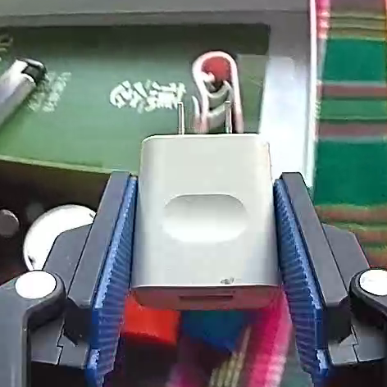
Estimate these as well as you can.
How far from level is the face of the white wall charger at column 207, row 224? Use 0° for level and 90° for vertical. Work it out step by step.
Normal (right, down, forward): [-0.06, -0.37, -0.93]
Up: [-0.14, -0.54, -0.83]
Result: 12 deg

